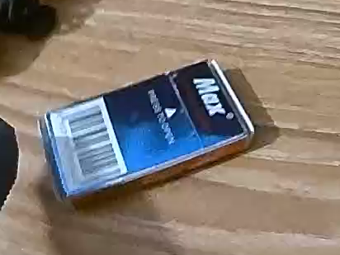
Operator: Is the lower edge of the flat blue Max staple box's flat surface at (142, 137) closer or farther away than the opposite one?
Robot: closer
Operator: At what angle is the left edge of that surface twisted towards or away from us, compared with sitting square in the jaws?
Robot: 5 degrees away
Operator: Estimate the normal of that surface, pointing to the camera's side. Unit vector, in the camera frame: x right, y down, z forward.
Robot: x=-0.12, y=-0.53, z=-0.84
